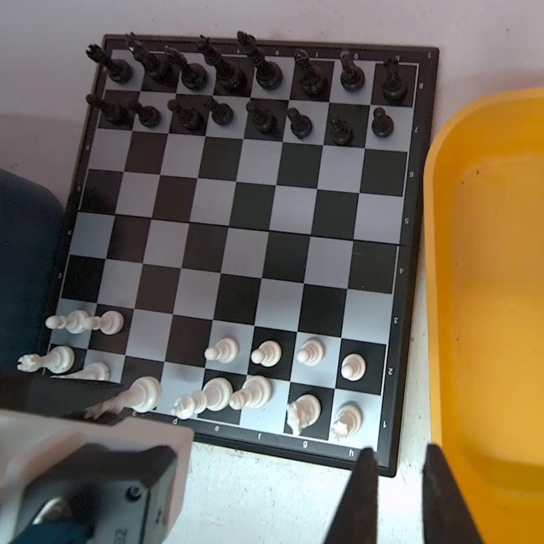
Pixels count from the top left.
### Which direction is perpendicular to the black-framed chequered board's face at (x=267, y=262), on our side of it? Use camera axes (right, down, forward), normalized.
(-0.41, -0.10, -0.91)

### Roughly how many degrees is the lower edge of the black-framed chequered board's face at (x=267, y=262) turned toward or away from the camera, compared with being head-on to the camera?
toward by 8°

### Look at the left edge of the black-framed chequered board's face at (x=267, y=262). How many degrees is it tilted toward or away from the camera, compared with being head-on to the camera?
away by 25°

